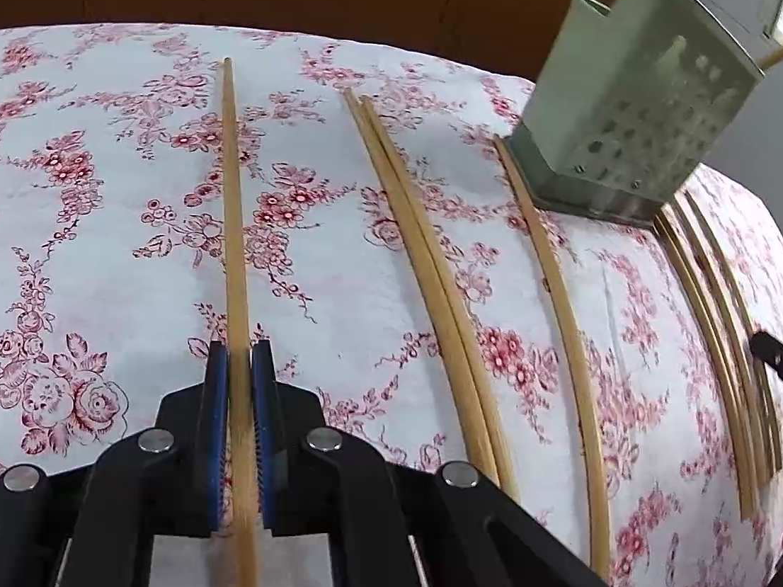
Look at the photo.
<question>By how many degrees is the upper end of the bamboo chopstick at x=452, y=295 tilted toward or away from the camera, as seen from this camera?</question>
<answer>Away from the camera by 30°</answer>
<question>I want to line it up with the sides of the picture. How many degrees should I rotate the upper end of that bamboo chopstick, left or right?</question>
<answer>Turn it right by 20°</answer>
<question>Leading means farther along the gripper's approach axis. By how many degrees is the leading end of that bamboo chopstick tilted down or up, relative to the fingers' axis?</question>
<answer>Up by 38°</answer>
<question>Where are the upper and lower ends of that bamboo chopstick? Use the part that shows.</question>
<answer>x=363, y=96 and x=511, y=502</answer>
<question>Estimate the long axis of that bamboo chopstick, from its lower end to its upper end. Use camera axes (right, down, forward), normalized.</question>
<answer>x=-0.28, y=-0.86, z=0.44</answer>
